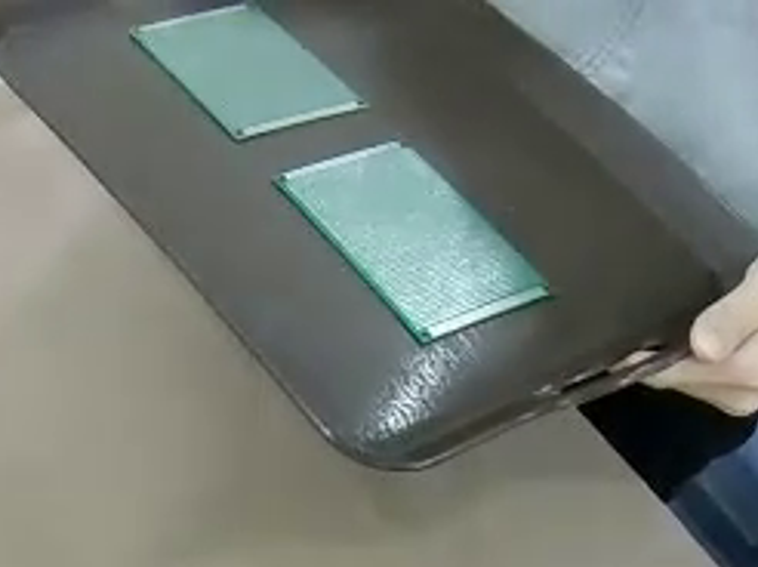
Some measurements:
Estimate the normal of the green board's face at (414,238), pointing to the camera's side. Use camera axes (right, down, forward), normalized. x=0.18, y=-0.69, z=-0.70
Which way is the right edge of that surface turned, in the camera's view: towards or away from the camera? Away from the camera.
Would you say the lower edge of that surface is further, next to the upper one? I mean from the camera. No.
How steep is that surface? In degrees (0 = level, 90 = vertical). 2 degrees.
